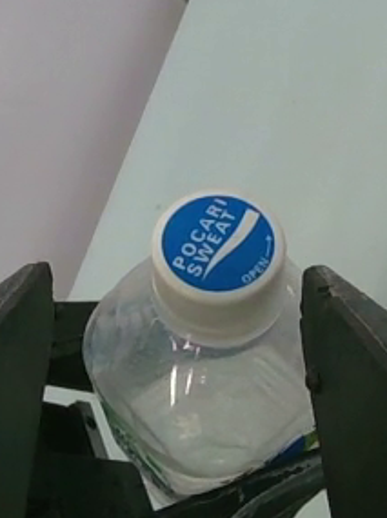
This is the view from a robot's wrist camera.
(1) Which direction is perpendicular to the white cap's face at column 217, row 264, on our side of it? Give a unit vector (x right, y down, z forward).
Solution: (-0.09, -0.34, -0.94)
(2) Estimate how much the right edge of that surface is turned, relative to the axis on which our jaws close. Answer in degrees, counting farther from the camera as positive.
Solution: -5
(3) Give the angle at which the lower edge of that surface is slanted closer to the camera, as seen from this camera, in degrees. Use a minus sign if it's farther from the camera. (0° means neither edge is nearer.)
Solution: 19
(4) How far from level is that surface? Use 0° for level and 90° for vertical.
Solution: 37 degrees
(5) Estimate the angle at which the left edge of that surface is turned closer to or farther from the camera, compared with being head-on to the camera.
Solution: 3 degrees farther
